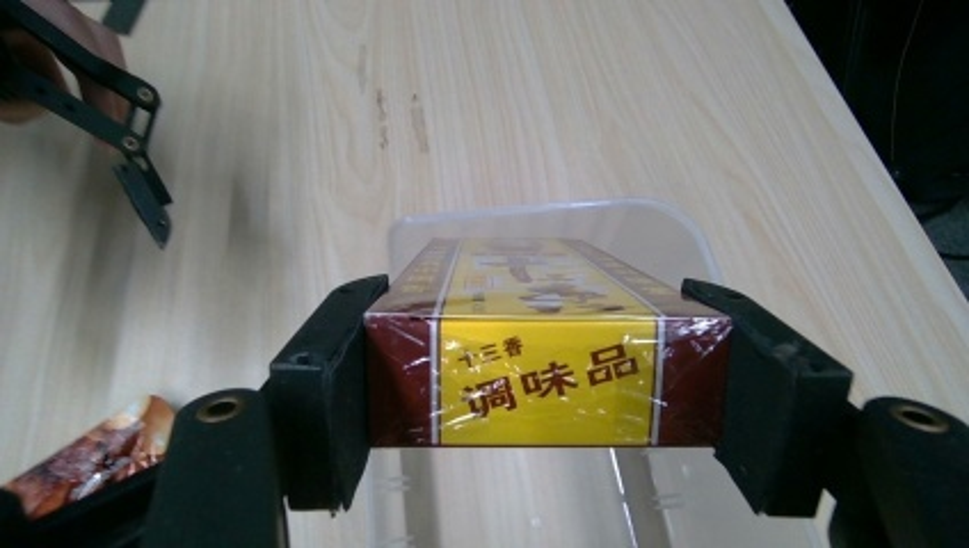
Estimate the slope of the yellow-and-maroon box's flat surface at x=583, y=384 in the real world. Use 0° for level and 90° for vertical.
36°.
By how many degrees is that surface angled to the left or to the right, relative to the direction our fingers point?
1° right.
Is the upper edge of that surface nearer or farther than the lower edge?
Nearer.
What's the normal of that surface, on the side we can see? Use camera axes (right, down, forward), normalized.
(0.03, 0.18, -0.98)
